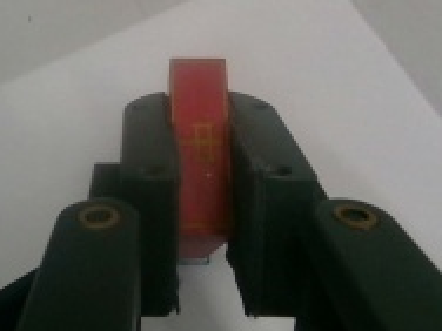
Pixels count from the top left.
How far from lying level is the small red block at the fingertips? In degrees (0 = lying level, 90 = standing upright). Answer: 3°
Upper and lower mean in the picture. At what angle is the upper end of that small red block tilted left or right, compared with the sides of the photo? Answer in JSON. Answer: {"direction": "left", "degrees": 3}
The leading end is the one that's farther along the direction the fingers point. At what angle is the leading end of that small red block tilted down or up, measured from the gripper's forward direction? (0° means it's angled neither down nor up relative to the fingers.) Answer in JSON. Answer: {"direction": "up", "degrees": 45}
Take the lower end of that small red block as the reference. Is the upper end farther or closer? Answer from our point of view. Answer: farther
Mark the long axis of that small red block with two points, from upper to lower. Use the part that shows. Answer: x=197, y=58 and x=208, y=259
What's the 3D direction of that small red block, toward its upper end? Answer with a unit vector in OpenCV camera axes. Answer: [-0.06, -0.94, 0.34]
